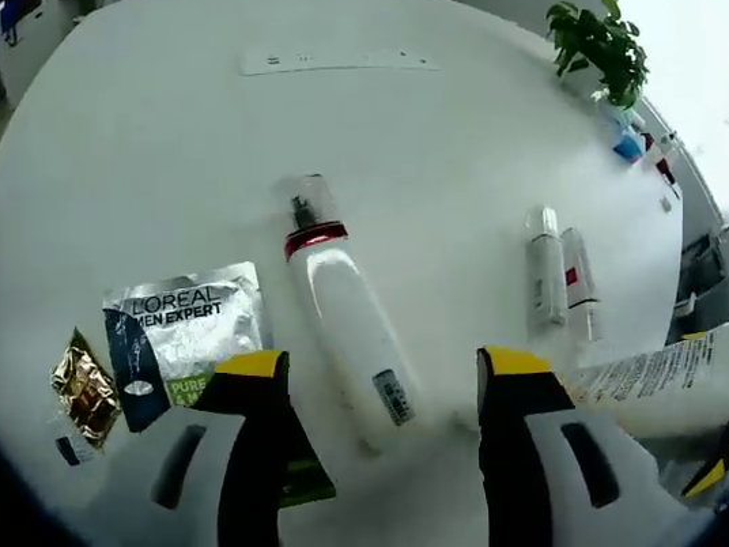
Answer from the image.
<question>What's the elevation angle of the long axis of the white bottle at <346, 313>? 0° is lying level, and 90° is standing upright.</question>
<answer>1°.</answer>
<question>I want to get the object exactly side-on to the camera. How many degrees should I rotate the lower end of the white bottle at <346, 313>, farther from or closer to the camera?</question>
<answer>Turn it 11° farther from the camera.</answer>
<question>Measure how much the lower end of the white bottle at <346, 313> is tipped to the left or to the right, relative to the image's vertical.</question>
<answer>22° right.</answer>
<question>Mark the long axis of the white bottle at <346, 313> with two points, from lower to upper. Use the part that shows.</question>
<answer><403, 442> and <299, 178></answer>
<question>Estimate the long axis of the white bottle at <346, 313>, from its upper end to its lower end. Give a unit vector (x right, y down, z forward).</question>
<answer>x=0.37, y=0.89, z=-0.26</answer>
